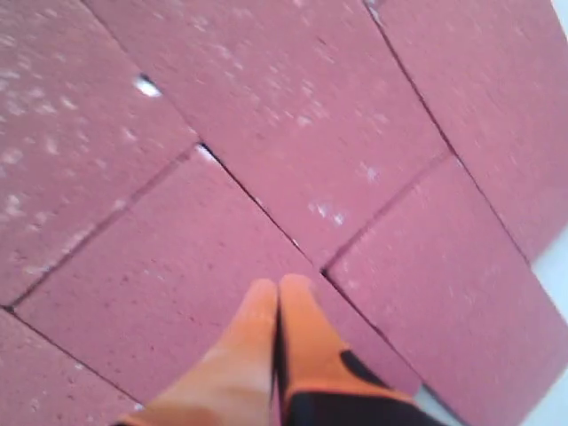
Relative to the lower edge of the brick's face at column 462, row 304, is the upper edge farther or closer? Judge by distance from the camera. closer
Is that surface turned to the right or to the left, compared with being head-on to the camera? to the right
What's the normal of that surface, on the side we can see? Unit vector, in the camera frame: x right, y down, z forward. [0.35, 0.21, -0.91]
